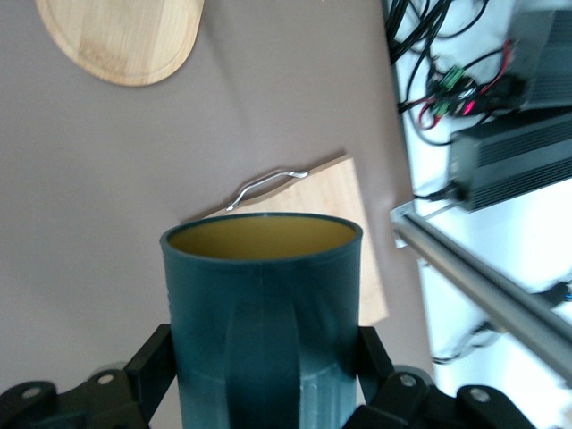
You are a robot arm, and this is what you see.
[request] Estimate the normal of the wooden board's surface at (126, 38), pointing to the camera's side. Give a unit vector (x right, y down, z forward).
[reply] x=0.29, y=0.45, z=-0.85
